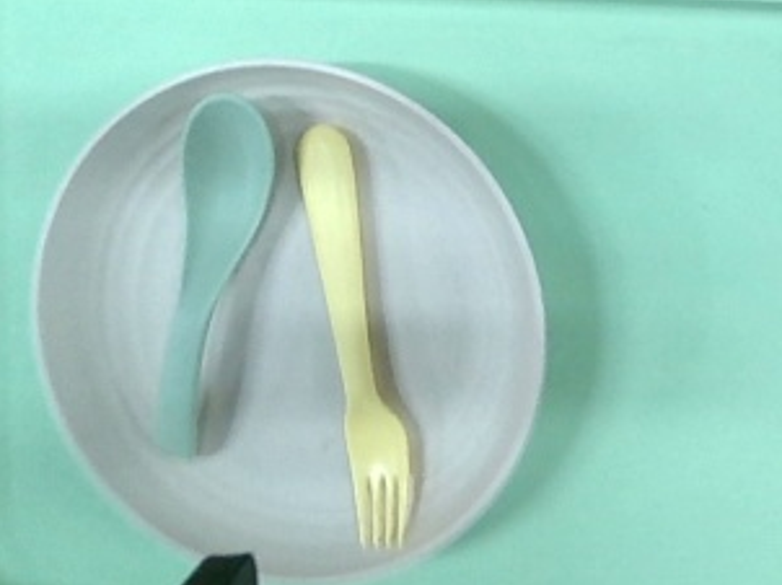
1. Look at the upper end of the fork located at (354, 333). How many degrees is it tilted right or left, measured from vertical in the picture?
Left by 11 degrees
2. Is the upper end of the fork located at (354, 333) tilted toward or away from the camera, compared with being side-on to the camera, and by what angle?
Toward the camera by 10 degrees
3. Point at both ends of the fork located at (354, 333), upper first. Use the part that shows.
(315, 125) and (394, 547)
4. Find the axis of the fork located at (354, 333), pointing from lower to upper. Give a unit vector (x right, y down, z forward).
x=-0.18, y=-0.97, z=-0.14
